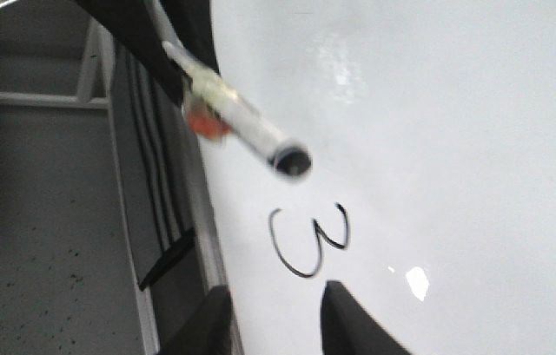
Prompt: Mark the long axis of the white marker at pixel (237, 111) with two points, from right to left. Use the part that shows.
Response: (303, 174) and (163, 41)

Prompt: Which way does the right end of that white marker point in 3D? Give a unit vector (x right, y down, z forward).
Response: (0.52, 0.54, -0.66)

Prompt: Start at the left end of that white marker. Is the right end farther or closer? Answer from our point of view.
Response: closer

